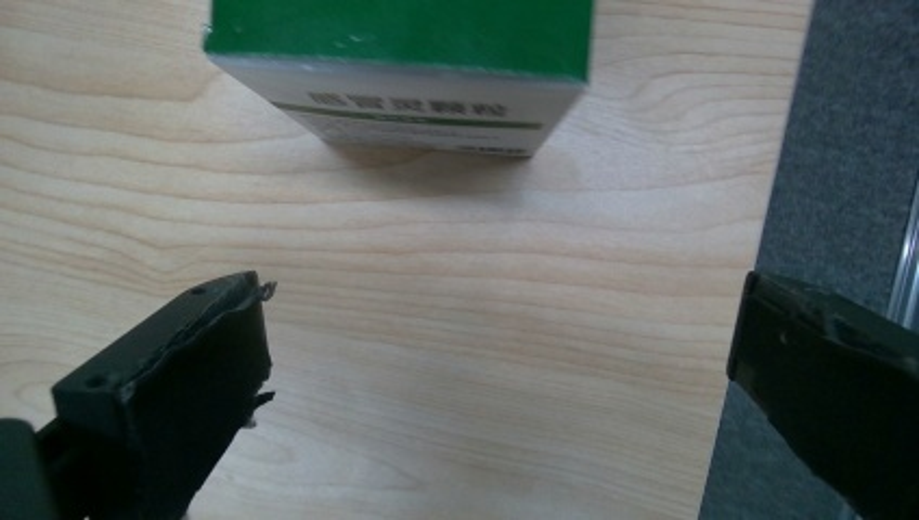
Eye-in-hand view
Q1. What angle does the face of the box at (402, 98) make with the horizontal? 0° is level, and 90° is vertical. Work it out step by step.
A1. Normal (right, down, forward): x=-0.08, y=1.00, z=0.03
Up: x=-0.02, y=0.04, z=-1.00
Result: 89 degrees

